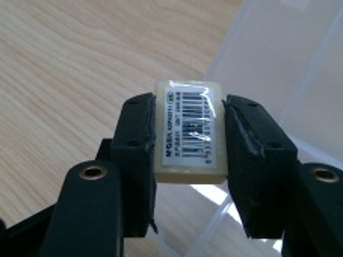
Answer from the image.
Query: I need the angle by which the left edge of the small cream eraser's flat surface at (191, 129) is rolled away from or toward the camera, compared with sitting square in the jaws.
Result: 0°
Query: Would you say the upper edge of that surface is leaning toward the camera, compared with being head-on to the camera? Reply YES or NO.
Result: NO
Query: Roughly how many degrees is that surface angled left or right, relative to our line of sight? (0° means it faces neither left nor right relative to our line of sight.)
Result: 5° right
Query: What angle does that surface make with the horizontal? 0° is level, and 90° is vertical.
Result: 4°
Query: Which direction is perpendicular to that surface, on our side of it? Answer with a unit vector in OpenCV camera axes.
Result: (0.03, -0.51, -0.86)
